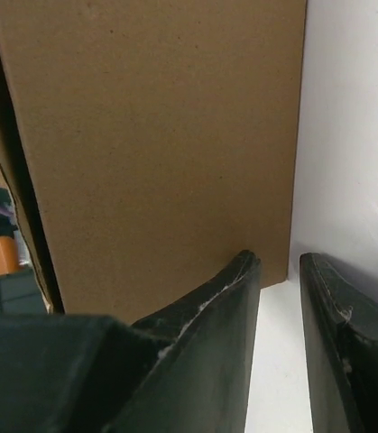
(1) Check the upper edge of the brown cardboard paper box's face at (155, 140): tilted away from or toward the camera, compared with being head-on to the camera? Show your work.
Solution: Normal (right, down, forward): [0.36, 0.40, -0.84]
Result: toward the camera
